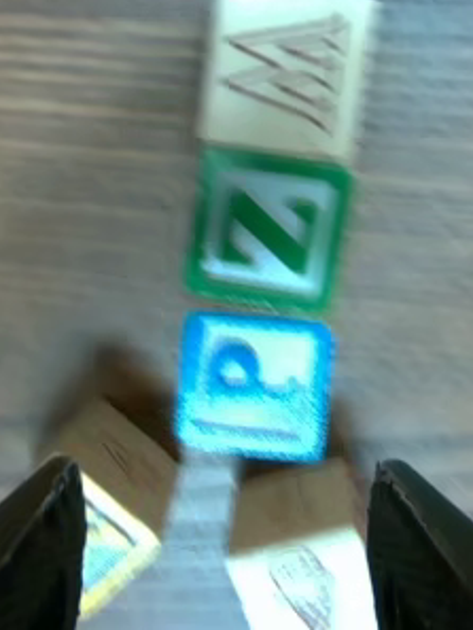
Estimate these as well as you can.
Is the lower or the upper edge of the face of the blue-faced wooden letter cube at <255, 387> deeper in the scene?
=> the lower edge
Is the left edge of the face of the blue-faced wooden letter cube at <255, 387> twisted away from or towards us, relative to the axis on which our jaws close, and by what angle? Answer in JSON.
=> {"direction": "away", "degrees": 5}
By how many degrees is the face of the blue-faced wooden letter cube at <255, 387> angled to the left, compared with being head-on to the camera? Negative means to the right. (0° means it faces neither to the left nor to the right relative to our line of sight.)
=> 3
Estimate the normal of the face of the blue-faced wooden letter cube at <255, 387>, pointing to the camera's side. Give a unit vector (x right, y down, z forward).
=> x=-0.07, y=0.30, z=-0.95
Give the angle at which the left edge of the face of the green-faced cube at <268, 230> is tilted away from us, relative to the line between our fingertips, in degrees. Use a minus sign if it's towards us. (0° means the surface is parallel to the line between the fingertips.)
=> 4
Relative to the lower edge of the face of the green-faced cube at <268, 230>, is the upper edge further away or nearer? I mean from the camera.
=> nearer
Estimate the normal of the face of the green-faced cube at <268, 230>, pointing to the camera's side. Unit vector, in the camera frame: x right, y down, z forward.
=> x=-0.07, y=0.32, z=-0.94
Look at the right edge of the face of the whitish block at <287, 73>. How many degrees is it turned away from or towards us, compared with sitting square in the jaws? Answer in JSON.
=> {"direction": "towards", "degrees": 5}
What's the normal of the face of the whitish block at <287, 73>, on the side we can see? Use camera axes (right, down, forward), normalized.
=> x=-0.07, y=0.31, z=-0.95
